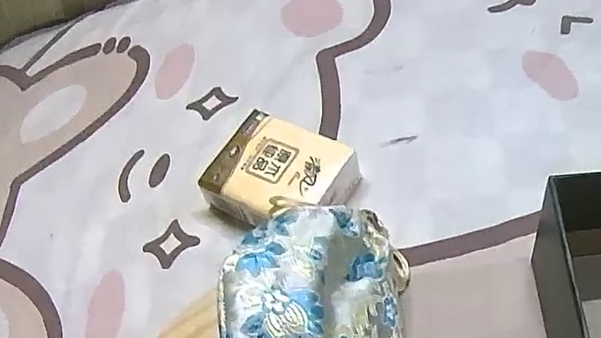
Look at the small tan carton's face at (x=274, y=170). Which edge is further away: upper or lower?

The upper edge

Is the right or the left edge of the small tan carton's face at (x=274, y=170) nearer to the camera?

The right edge

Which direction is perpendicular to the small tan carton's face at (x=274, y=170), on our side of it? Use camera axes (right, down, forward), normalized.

x=-0.25, y=-0.58, z=-0.77

